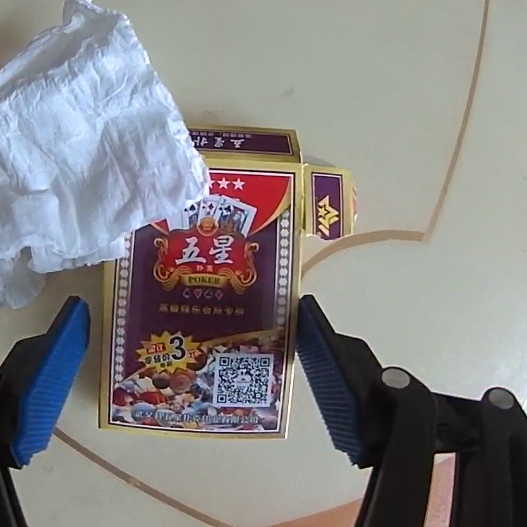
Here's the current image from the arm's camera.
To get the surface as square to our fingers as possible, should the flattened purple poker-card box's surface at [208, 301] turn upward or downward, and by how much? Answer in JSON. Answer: {"turn": "down", "degrees": 23}
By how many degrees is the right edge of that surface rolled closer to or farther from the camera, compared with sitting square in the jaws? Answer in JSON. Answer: {"direction": "closer", "degrees": 3}
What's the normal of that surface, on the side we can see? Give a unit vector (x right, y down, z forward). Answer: x=0.13, y=0.01, z=-0.99
